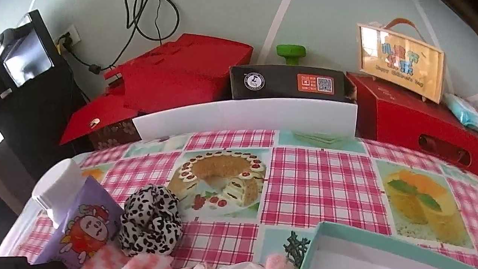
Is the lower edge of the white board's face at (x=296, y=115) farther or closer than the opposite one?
farther

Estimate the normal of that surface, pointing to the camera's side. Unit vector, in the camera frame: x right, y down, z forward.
x=-0.23, y=0.25, z=-0.94

